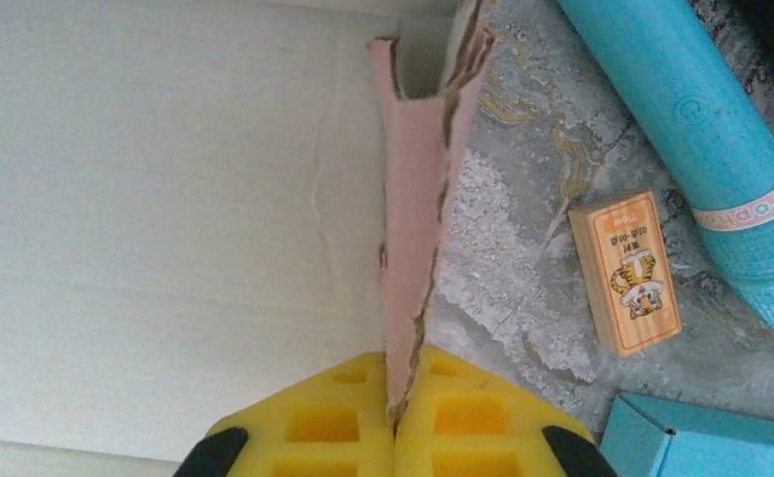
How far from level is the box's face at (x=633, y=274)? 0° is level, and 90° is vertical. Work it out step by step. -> Normal (right, down, forward): [0.19, 0.16, -0.97]
Up: [0.21, 0.16, -0.96]
Result: 1 degree
